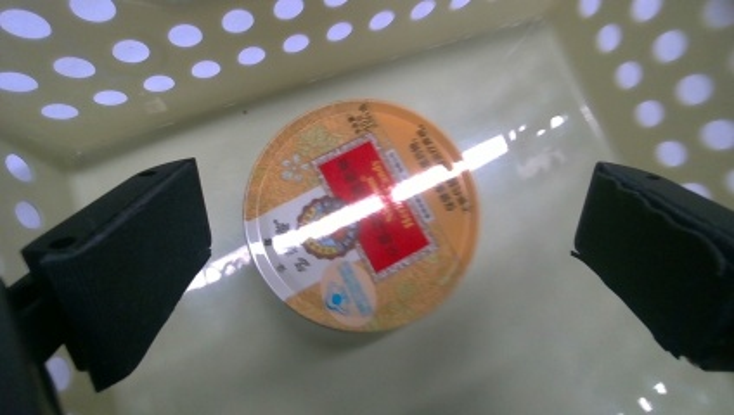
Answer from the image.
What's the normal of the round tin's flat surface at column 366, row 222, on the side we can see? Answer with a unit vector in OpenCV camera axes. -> x=0.05, y=-0.19, z=-0.98
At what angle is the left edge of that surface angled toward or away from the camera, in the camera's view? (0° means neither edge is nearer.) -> Toward the camera by 3°
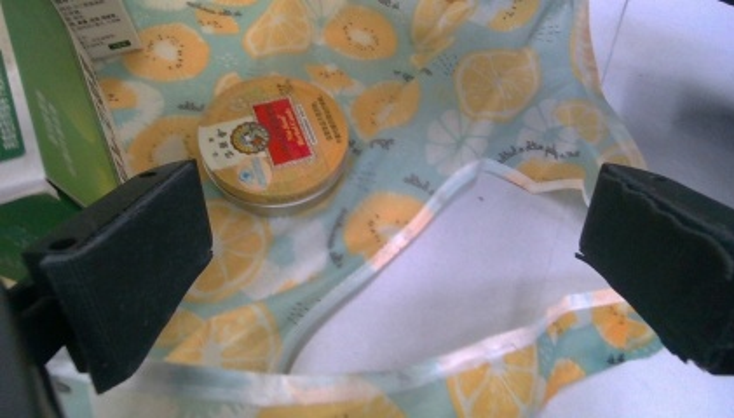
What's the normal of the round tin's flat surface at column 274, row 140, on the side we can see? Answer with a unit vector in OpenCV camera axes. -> x=0.14, y=-0.41, z=-0.90
